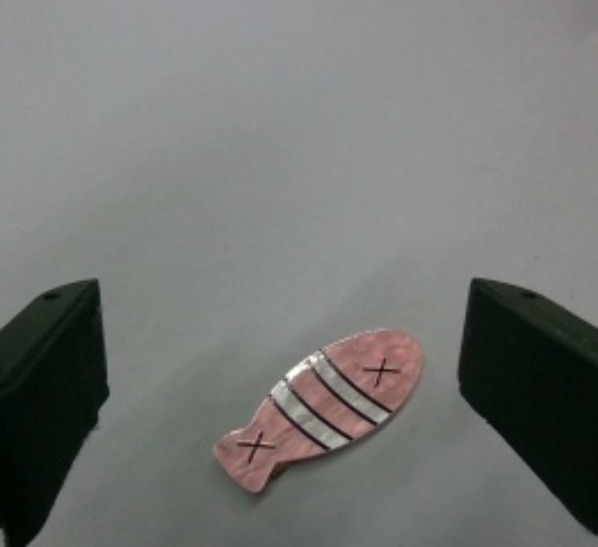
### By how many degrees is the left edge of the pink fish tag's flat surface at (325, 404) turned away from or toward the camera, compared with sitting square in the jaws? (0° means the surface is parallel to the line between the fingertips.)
away by 3 deg

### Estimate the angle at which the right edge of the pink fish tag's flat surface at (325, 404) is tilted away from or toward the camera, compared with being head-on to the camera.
away by 6 deg

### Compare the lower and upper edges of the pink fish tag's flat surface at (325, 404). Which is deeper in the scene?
upper

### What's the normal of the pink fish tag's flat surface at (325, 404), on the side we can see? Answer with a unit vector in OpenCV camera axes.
x=0.05, y=-0.44, z=-0.90

